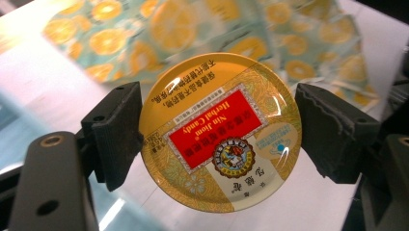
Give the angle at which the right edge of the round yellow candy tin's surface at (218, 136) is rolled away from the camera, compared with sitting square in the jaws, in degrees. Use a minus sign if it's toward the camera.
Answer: -1
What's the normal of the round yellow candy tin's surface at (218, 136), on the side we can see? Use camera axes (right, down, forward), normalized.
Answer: (-0.02, 0.03, -1.00)
